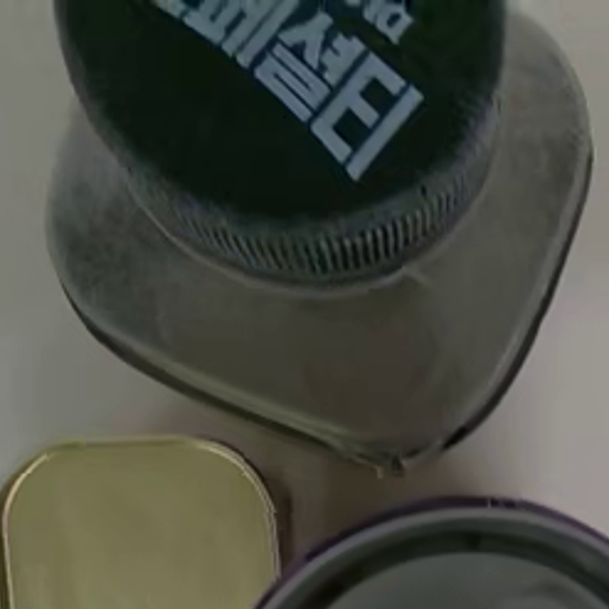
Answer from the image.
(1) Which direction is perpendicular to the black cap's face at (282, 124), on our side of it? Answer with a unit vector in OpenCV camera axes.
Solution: x=-0.12, y=-0.13, z=-0.98
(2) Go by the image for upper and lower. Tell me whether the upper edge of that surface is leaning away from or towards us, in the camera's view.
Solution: away
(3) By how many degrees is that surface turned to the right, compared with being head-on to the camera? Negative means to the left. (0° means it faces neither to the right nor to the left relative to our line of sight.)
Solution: -8
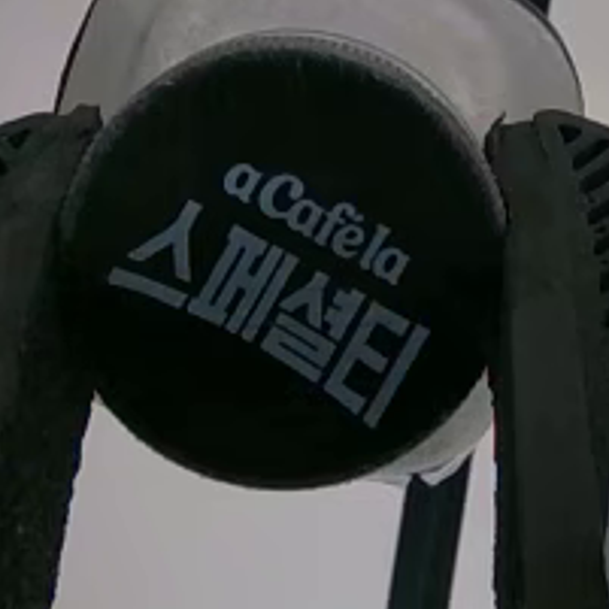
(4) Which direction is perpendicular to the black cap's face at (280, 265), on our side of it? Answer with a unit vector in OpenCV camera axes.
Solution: x=-0.10, y=0.29, z=-0.95
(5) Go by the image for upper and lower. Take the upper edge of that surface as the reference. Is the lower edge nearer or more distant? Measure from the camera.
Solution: more distant
